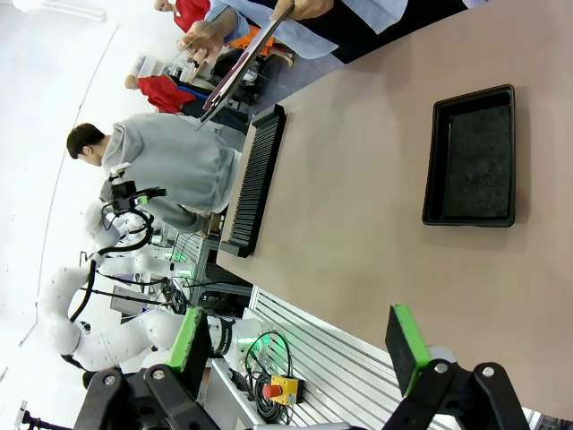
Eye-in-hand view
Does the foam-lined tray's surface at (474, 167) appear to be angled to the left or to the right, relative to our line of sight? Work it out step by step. Normal (right, down, forward): (-0.85, -0.24, -0.46)
Result: To the left
